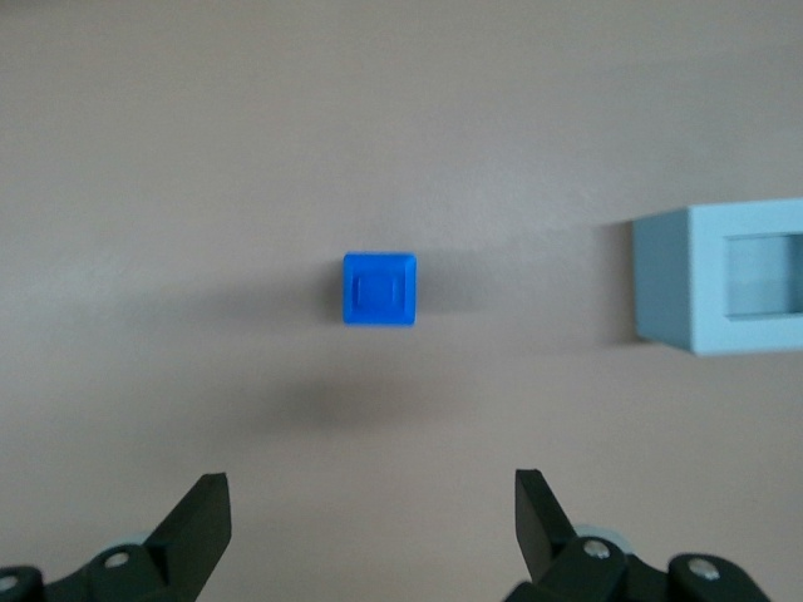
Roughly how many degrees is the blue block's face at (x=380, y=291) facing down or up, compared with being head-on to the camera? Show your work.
Normal (right, down, forward): [-0.14, 0.08, -0.99]
Result: down by 3 deg
